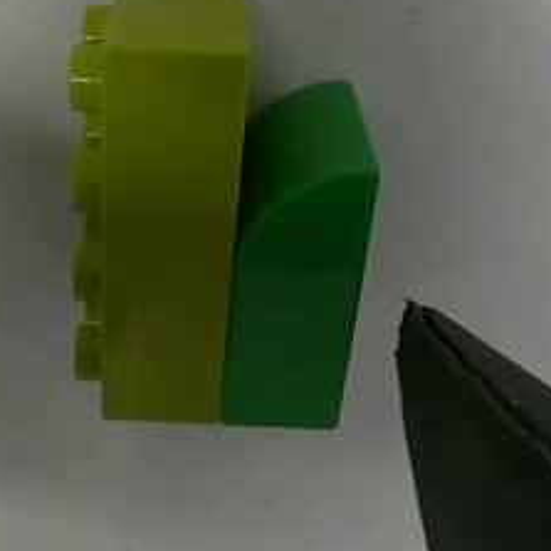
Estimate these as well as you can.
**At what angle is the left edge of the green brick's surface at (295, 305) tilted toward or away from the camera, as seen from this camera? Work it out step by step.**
Normal (right, down, forward): [0.09, 0.56, -0.82]
Result: Toward the camera by 7°.

